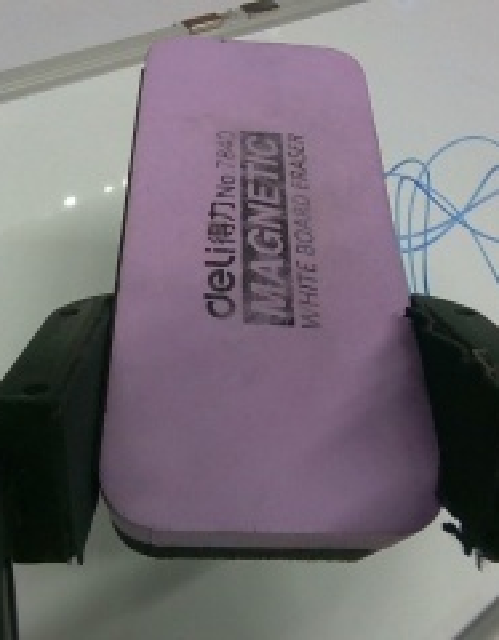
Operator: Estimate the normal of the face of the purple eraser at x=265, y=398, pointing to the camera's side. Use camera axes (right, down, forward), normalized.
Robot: [0.16, -0.39, -0.91]
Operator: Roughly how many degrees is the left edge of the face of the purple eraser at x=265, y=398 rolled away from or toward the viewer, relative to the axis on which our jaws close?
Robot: Toward by 5°
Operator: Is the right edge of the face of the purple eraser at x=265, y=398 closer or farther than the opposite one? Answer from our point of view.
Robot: Farther
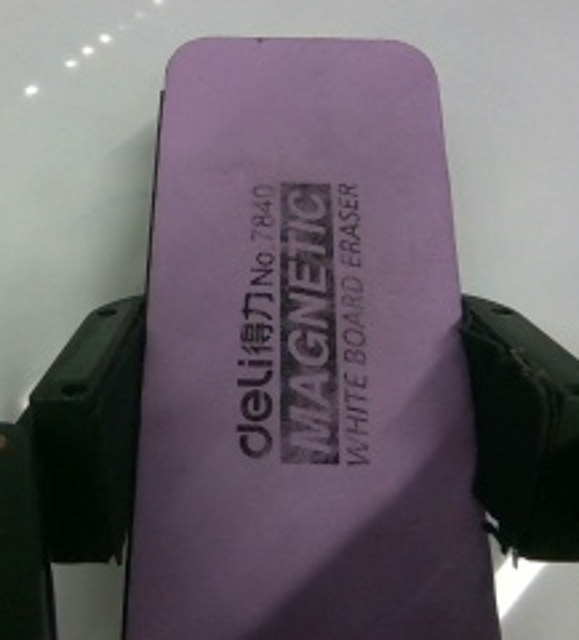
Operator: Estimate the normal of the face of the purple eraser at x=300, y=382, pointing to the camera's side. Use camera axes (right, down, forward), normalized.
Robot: [0.08, -0.32, -0.94]
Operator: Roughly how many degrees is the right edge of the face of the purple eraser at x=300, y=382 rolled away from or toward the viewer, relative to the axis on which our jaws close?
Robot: 0°
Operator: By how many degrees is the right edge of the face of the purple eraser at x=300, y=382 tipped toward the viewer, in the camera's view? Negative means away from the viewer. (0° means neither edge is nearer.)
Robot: -6
